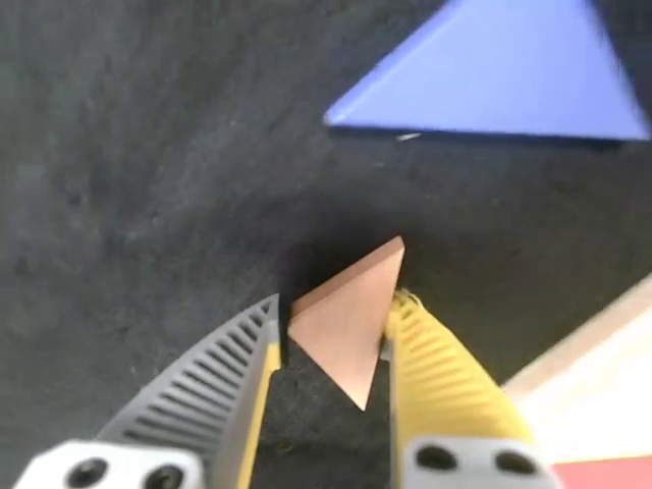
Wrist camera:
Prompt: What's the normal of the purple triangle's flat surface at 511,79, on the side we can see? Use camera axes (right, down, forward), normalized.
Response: (0.00, 0.57, -0.82)

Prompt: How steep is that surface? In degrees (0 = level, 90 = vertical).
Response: 4 deg

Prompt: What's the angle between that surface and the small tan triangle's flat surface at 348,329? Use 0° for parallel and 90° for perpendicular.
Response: 10 deg

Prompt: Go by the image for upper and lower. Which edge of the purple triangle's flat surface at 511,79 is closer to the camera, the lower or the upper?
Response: the upper edge

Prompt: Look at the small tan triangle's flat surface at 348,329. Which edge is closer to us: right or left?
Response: the left edge

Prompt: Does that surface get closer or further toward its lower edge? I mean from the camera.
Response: further

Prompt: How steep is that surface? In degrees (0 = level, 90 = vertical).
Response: 6 deg

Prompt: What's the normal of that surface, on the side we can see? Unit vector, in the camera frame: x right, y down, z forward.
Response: (0.09, 0.45, -0.89)

